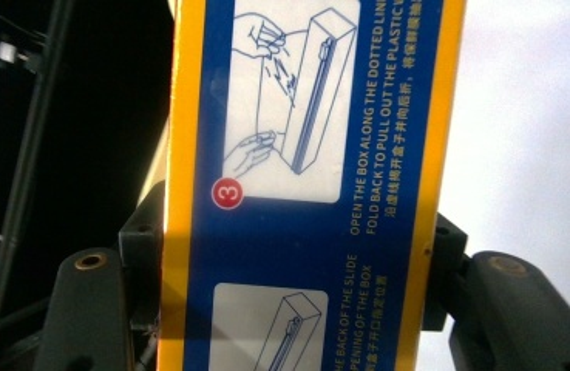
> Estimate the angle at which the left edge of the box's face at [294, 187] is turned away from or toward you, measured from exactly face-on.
toward me by 6°
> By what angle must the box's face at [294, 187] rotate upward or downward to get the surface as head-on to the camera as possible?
turn it upward by 7°
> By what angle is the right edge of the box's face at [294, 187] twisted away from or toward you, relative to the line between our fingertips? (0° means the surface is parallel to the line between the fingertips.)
toward me by 3°
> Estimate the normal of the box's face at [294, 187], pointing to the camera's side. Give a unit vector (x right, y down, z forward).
x=0.08, y=0.11, z=-0.99
